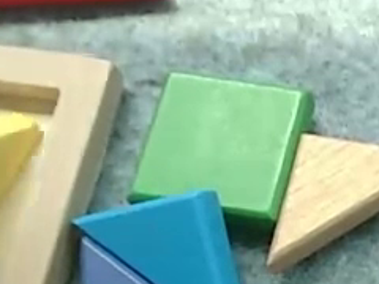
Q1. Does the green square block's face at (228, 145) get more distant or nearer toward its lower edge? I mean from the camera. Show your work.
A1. Normal (right, down, forward): x=-0.35, y=-0.48, z=-0.80
Result: Nearer.

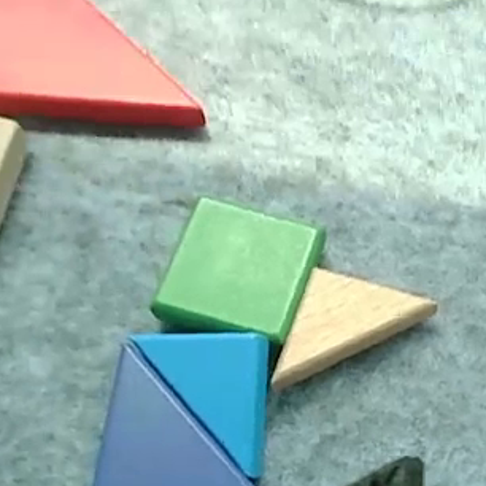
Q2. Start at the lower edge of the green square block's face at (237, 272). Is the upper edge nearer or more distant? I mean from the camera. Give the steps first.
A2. Normal (right, down, forward): x=-0.18, y=-0.50, z=-0.85
Result: More distant.

